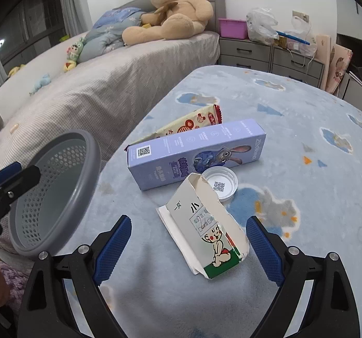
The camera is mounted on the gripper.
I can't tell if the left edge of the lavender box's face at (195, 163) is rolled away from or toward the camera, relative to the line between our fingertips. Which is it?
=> Toward
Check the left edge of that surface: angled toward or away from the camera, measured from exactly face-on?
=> Toward
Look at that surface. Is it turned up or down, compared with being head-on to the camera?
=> Down
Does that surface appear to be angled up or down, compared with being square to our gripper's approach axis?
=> Down
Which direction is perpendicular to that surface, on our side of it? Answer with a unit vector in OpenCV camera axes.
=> x=0.21, y=0.72, z=-0.66
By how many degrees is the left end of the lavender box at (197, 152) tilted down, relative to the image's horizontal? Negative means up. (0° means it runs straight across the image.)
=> 15
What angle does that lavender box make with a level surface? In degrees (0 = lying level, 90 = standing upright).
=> 0 degrees
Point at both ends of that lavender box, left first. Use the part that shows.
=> (129, 172) and (266, 136)
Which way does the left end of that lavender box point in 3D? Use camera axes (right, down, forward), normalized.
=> x=-0.96, y=0.27, z=-0.04
